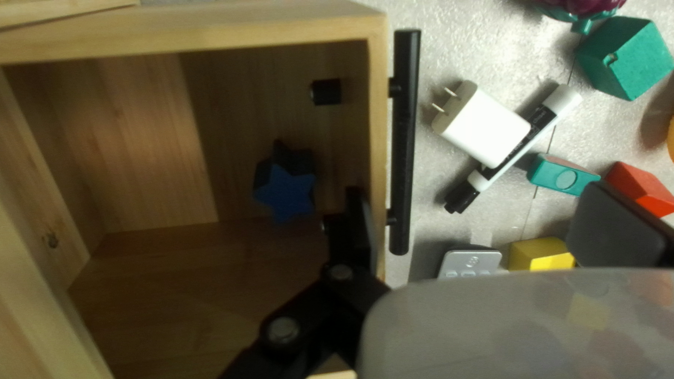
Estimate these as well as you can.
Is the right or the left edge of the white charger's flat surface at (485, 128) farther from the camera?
Right.
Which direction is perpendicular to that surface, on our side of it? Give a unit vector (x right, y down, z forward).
[0.09, 0.48, -0.87]
